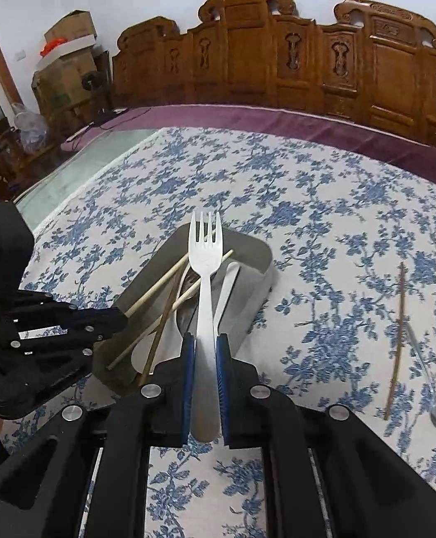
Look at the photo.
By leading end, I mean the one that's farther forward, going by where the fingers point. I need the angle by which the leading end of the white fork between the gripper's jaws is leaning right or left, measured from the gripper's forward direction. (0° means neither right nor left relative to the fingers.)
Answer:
0°.
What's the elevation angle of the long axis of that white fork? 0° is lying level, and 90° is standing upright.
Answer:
12°.
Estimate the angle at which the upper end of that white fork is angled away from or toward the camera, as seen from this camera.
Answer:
47° away.
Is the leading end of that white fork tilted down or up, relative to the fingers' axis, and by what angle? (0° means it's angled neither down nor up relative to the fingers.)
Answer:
27° up.
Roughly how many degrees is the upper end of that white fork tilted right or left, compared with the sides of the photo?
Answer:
0°.
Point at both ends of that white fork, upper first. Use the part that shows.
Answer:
column 205, row 212 and column 206, row 442
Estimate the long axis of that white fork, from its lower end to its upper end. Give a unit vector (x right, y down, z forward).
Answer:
(-0.04, -0.64, 0.77)
